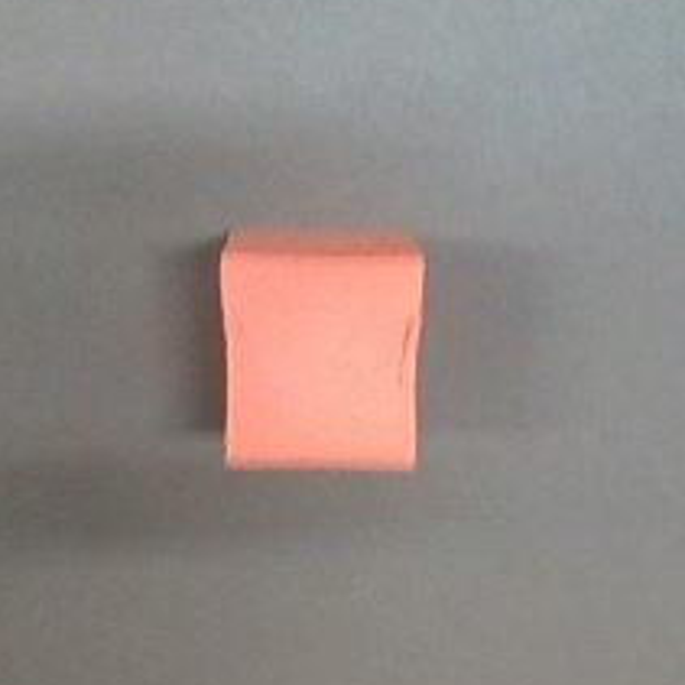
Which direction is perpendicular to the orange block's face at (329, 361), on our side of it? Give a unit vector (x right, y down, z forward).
(-0.02, 0.12, -0.99)
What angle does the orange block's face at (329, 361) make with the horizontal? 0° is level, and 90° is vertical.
5°.
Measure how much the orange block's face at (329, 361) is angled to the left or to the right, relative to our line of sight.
2° left.
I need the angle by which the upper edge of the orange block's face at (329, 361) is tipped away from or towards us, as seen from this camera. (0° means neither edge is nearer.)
8° towards.
